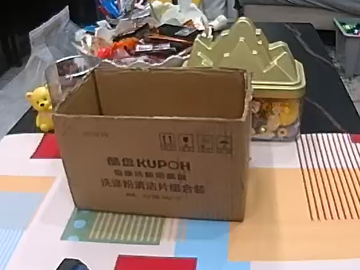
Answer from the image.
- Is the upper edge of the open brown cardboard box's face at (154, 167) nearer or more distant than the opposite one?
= nearer
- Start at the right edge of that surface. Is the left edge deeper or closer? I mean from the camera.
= deeper
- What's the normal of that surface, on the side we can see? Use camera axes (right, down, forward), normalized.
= x=-0.20, y=0.51, z=-0.83
